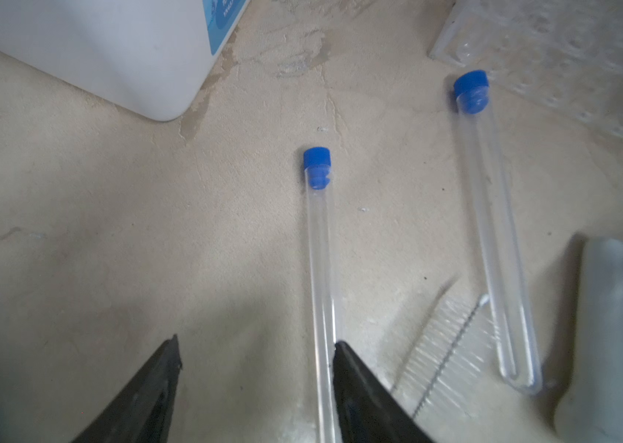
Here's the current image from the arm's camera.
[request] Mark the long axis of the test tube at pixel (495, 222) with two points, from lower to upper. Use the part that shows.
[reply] (524, 392) and (469, 72)
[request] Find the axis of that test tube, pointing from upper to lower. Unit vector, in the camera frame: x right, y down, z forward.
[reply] x=0.00, y=0.98, z=-0.21
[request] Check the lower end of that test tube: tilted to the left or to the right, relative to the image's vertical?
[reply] Right
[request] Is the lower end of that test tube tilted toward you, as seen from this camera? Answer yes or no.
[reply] Yes
